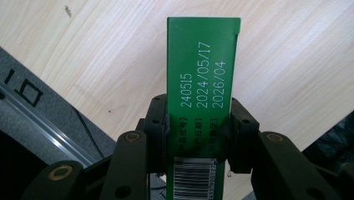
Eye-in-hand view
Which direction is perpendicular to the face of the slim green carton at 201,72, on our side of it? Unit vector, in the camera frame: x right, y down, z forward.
[-0.05, 0.25, -0.97]
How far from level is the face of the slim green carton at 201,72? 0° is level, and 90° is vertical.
4 degrees
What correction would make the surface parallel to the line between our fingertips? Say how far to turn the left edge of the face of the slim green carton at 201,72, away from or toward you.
turn it toward me by 3 degrees
